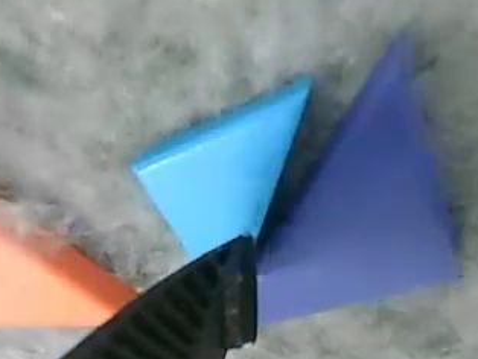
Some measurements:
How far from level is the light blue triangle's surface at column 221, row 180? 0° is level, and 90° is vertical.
3°
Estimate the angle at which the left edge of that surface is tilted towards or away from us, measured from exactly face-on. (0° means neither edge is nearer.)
away by 9°
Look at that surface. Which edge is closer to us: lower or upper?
upper
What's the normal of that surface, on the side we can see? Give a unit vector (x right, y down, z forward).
[-0.11, 0.55, -0.83]
